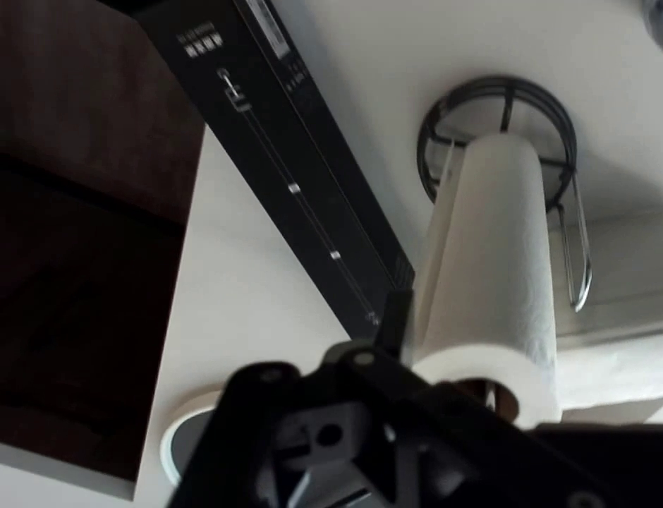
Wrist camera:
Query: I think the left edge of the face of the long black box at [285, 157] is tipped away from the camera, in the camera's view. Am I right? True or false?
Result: true
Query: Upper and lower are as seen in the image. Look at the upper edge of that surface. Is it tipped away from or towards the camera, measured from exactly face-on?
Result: towards
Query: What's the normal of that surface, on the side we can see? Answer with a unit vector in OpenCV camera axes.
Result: (-0.19, 0.57, -0.80)
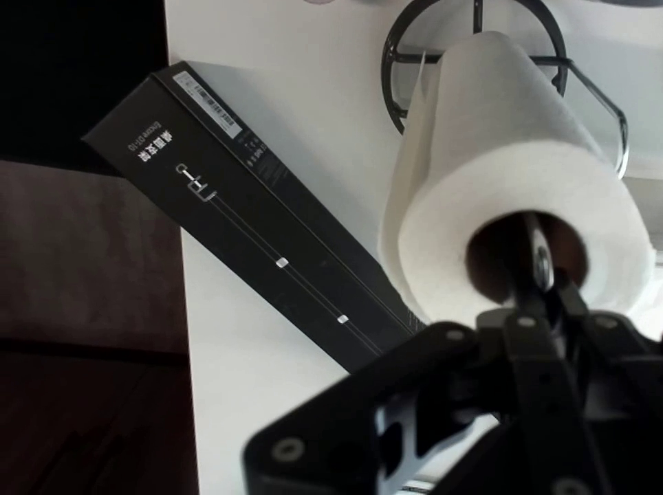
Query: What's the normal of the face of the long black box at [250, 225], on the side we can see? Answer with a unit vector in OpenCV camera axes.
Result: (-0.06, 0.44, -0.90)
